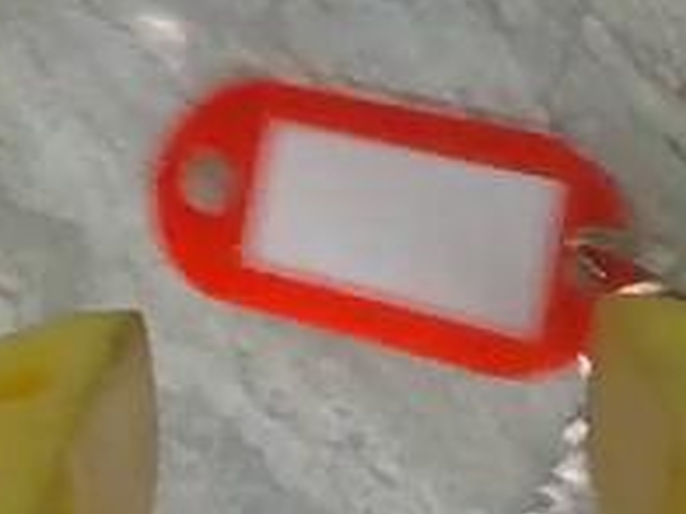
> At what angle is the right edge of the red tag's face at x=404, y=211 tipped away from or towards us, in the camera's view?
Towards by 25°.
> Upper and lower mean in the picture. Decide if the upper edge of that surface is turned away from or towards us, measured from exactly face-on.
Towards.
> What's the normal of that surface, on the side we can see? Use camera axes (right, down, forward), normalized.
(-0.44, 0.29, -0.85)
